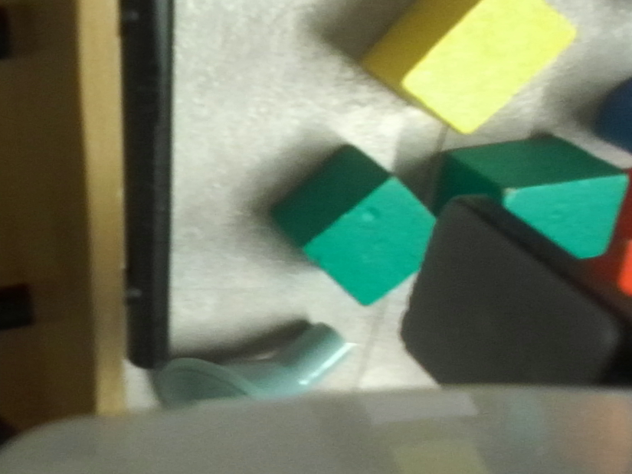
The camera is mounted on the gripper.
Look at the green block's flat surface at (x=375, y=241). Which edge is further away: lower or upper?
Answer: Lower
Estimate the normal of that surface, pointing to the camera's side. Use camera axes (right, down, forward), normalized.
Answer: [0.39, 0.50, -0.77]
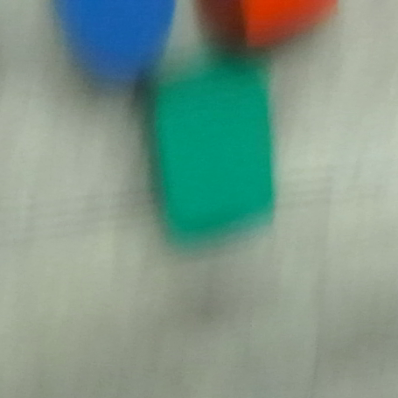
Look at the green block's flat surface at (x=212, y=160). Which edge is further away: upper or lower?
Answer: Lower
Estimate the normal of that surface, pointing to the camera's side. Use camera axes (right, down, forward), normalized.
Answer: [0.21, 0.33, -0.92]
